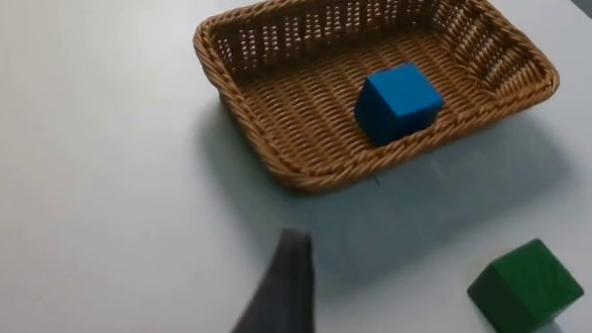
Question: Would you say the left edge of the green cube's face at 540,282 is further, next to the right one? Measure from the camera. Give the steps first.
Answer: Normal (right, down, forward): [0.15, -0.56, -0.81]
Result: nope

